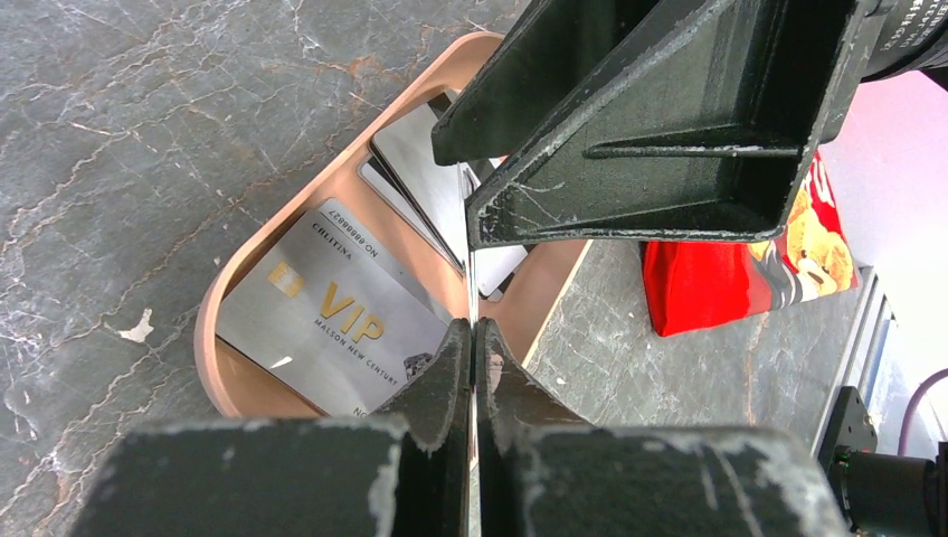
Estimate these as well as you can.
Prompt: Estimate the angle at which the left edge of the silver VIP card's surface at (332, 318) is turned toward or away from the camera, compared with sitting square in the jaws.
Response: Toward the camera by 35 degrees

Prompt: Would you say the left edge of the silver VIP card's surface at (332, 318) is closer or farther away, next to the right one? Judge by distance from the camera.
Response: Closer

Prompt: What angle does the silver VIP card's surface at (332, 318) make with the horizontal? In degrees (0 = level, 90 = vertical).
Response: 0 degrees

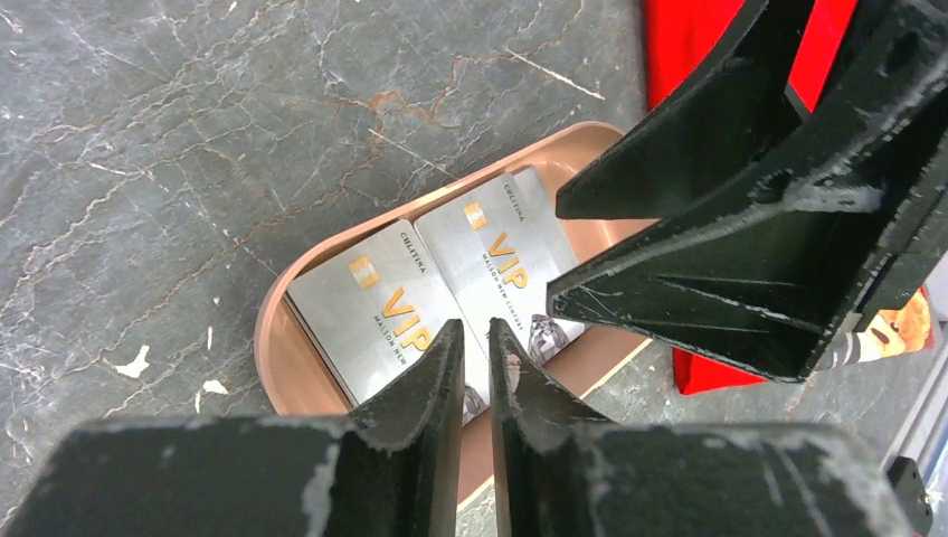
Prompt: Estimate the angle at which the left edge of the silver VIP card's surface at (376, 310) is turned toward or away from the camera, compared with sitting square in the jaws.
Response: Toward the camera by 30 degrees

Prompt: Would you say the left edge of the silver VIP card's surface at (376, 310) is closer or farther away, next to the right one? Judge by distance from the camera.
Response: Closer

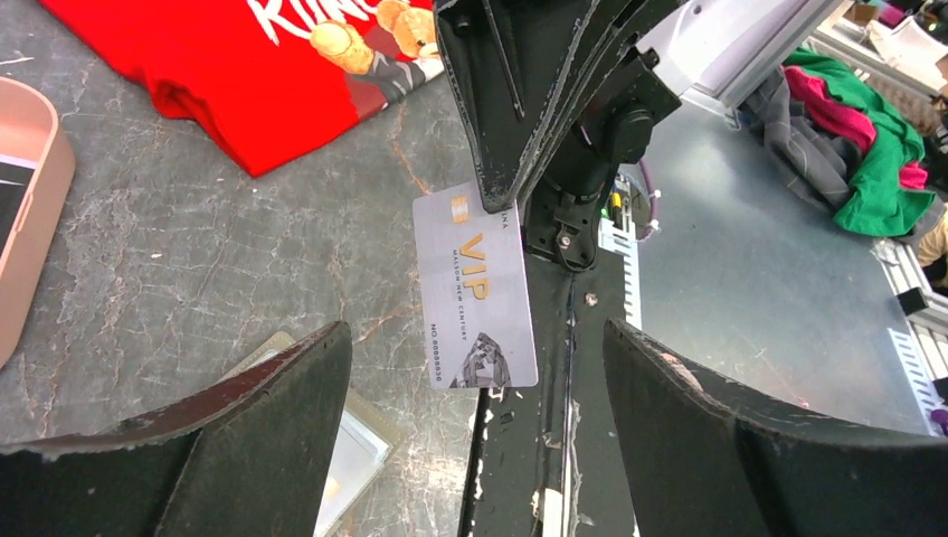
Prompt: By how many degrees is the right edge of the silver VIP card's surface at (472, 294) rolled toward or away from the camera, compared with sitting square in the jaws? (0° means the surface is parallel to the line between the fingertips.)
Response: Toward the camera by 33 degrees

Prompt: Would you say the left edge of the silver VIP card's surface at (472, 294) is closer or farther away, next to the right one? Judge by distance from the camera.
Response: Farther away

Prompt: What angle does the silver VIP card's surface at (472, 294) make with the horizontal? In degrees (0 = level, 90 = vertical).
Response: 61 degrees

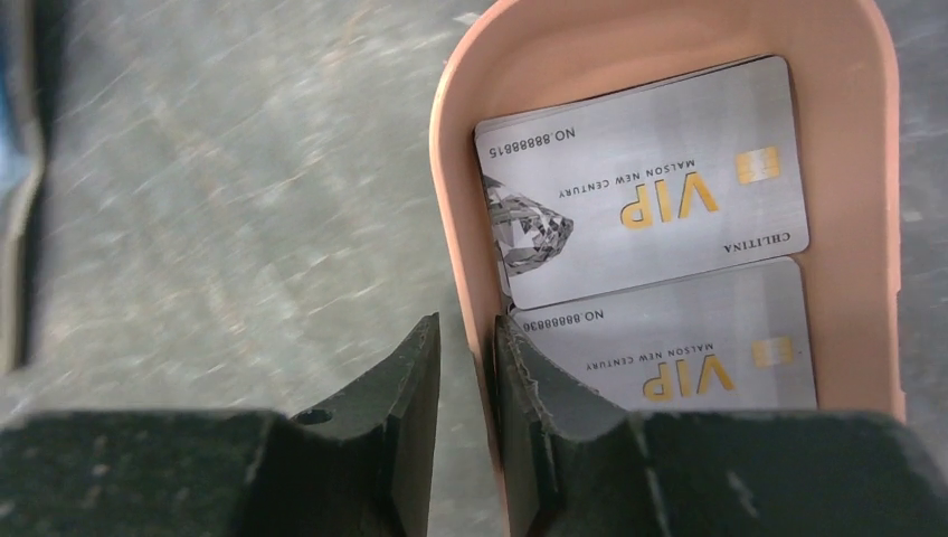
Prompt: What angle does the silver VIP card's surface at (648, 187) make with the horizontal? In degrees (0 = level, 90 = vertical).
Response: 0 degrees

